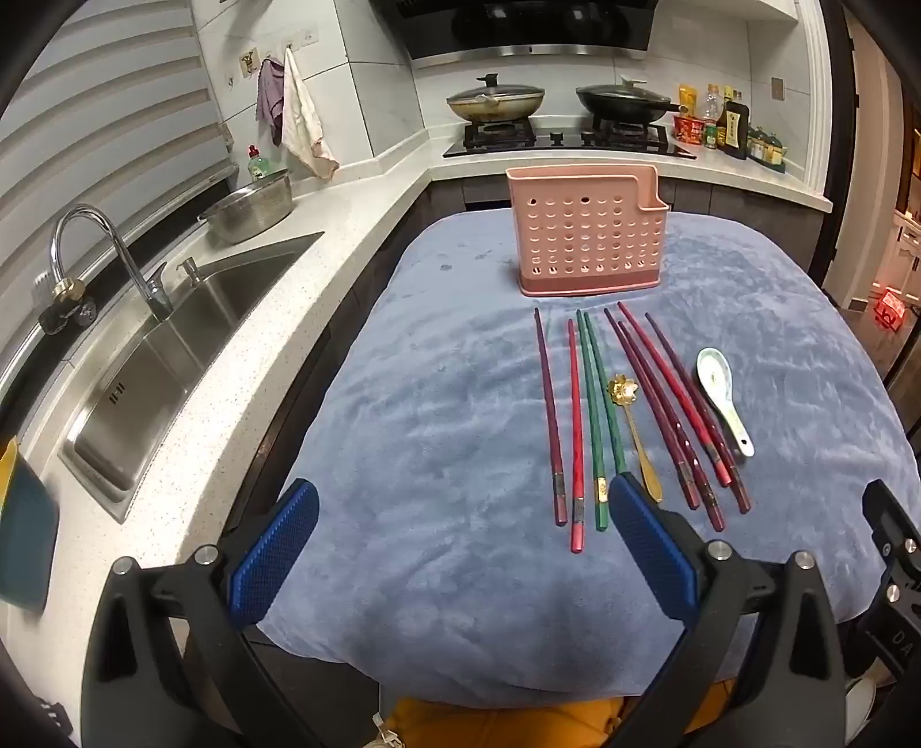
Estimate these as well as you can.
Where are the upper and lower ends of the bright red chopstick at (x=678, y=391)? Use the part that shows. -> (x=618, y=301) and (x=727, y=485)
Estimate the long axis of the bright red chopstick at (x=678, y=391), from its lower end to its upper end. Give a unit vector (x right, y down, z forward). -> [-0.10, -0.70, 0.70]
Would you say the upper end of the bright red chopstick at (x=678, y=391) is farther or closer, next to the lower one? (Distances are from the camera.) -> farther
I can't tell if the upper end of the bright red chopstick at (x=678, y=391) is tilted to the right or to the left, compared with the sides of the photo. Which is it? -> left
